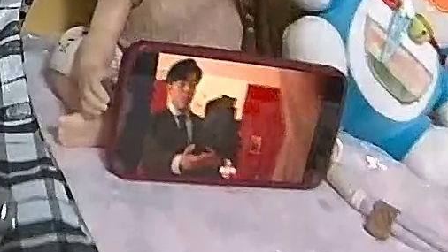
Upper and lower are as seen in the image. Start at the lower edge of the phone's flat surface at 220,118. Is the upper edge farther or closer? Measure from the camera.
closer
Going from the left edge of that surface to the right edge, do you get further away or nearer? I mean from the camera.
further away
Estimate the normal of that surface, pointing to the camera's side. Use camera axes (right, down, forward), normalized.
[0.44, 0.32, -0.84]
